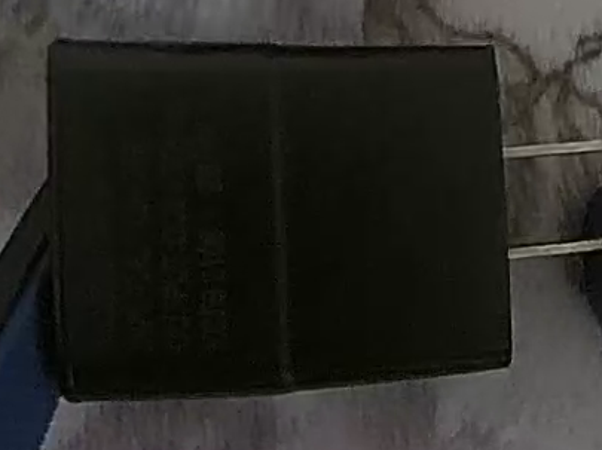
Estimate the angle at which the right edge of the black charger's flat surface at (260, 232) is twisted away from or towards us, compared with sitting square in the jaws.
4° away
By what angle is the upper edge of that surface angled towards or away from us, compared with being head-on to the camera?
2° towards
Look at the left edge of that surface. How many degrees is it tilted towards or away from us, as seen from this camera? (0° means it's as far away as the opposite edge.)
0°
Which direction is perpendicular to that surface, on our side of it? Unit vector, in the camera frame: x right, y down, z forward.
(0.04, 0.02, -1.00)
